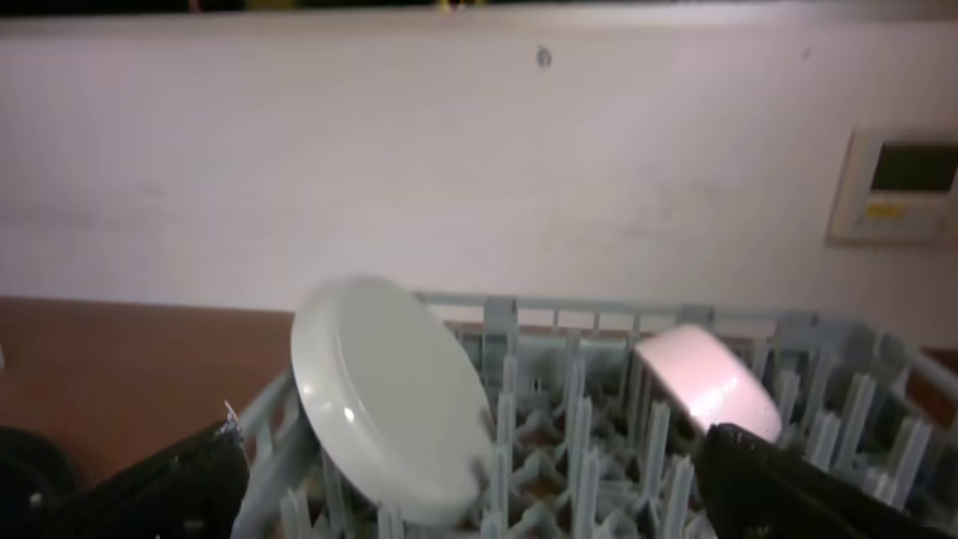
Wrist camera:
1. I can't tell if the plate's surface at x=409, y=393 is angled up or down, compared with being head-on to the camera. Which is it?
Up.
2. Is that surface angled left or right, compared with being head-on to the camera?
Right.
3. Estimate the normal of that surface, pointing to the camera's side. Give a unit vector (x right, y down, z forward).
[0.80, -0.52, -0.31]
